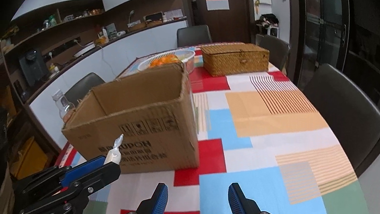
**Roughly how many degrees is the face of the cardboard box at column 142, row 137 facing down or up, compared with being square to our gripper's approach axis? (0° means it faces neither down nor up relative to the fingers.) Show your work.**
Normal (right, down, forward): [0.00, 0.59, -0.80]
Fingers: [0.05, 0.00, 1.00]
Result: Down by 36°

